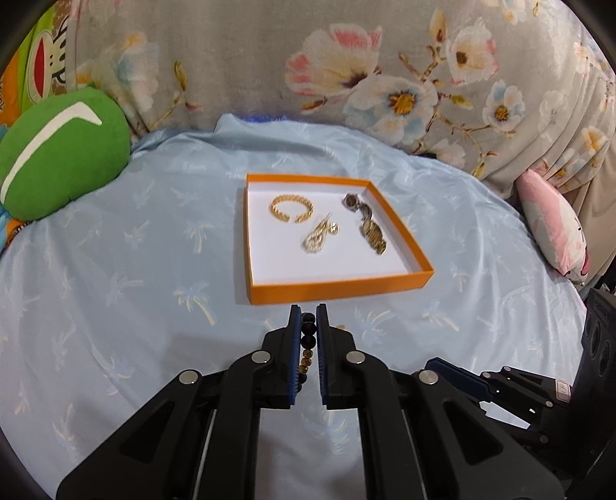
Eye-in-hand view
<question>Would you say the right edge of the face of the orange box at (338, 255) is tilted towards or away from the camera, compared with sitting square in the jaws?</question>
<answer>away</answer>
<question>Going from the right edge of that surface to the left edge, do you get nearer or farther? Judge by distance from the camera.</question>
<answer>nearer</answer>
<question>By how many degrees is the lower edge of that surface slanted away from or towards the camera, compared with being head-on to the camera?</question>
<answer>towards by 44 degrees</answer>
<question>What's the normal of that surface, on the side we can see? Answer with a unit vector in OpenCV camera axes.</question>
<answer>(0.18, -0.69, -0.70)</answer>
